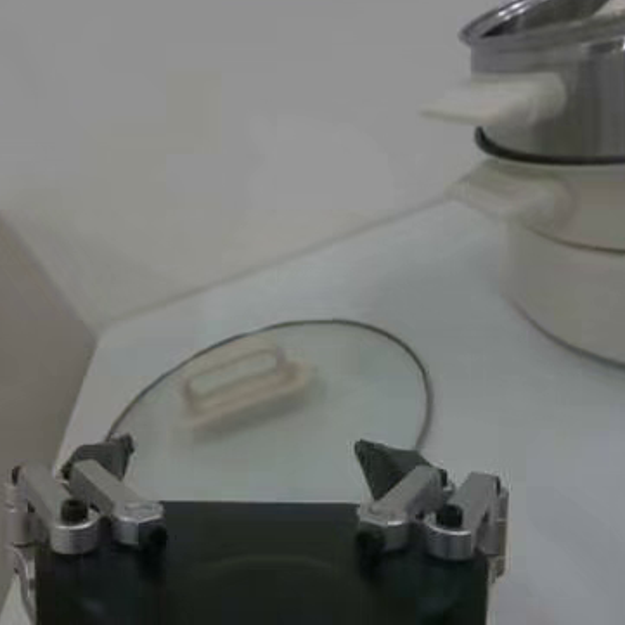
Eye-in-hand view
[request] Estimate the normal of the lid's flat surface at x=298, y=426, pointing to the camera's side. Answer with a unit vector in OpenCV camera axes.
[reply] [-0.27, -0.82, -0.49]
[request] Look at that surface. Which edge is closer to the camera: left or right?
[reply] right
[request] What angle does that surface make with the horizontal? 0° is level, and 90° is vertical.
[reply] 1°
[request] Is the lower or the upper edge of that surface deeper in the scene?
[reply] upper
